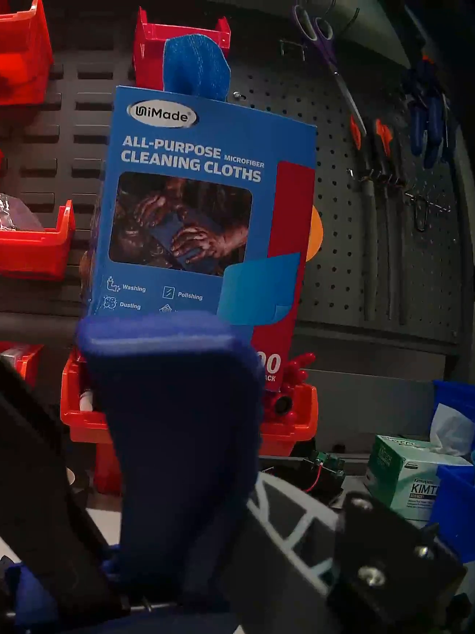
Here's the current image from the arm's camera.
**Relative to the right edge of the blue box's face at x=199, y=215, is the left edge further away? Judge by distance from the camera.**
no

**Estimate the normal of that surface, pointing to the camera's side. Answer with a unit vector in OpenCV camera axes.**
x=0.40, y=0.07, z=-0.92

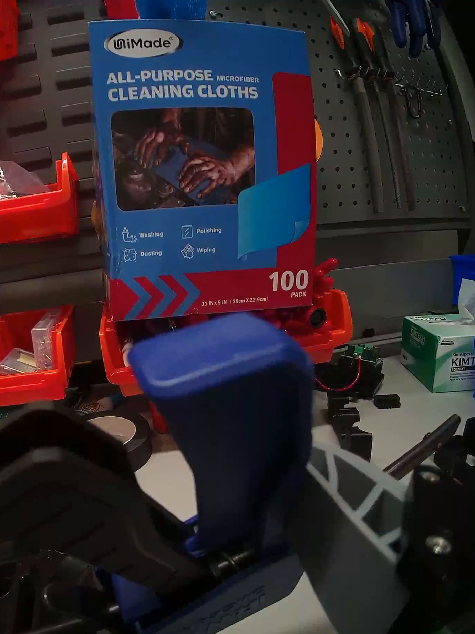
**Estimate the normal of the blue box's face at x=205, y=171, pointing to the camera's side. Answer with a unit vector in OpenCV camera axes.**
x=0.38, y=0.23, z=-0.90

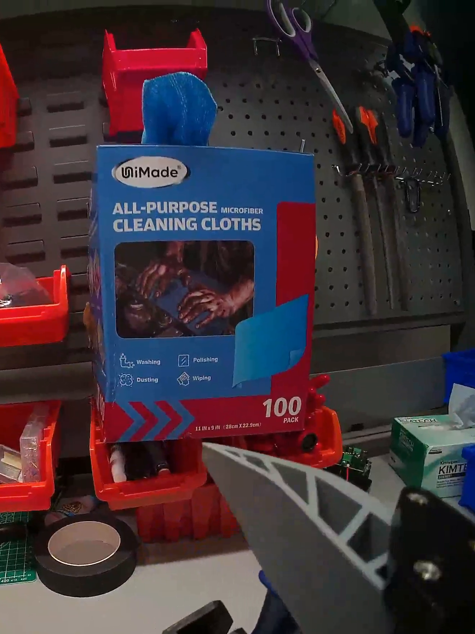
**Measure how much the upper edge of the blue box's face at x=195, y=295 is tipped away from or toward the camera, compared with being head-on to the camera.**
toward by 1 degree

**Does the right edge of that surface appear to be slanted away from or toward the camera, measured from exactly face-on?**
away

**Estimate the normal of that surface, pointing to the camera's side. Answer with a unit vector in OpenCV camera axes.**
x=0.42, y=0.08, z=-0.90

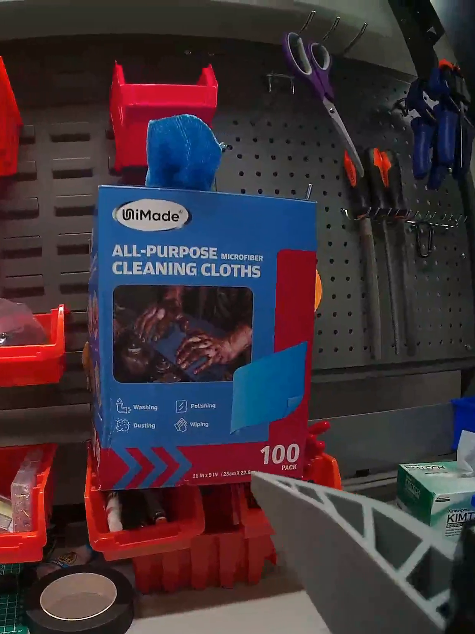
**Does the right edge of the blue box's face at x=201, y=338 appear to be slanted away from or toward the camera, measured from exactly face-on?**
away

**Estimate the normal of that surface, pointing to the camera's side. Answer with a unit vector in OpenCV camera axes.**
x=0.40, y=-0.01, z=-0.92

